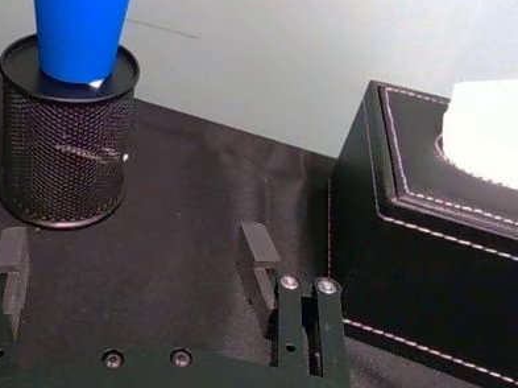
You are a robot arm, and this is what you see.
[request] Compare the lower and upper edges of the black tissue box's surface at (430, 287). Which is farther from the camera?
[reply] Lower
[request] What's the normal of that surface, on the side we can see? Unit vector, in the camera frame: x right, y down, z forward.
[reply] x=-0.15, y=0.63, z=-0.76
